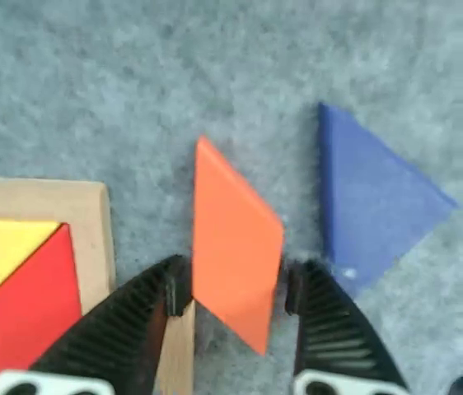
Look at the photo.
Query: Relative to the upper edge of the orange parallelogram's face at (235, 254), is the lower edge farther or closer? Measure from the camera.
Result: Farther.
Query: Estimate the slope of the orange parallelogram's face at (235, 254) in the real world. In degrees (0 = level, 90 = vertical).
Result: 2 degrees.
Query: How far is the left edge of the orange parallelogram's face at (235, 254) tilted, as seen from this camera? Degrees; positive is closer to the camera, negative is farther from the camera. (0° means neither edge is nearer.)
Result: 0
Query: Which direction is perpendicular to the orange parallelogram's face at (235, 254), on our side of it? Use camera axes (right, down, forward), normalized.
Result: (-0.01, 0.40, -0.92)
